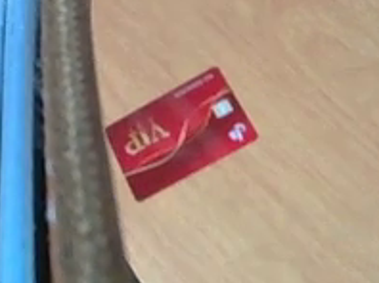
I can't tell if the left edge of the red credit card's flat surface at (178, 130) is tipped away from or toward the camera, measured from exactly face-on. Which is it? Away
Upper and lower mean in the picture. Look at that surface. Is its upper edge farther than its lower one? Yep
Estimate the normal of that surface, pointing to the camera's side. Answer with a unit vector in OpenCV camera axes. x=-0.23, y=-0.19, z=-0.95
